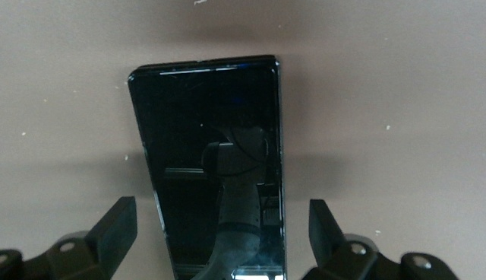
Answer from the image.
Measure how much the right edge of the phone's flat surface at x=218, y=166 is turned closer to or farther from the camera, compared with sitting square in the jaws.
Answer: 1° closer
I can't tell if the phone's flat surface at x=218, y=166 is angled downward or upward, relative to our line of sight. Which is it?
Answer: down
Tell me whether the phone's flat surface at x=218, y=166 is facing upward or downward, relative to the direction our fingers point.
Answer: down
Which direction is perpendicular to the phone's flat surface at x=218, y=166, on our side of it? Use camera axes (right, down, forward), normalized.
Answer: (0.00, 0.49, -0.87)
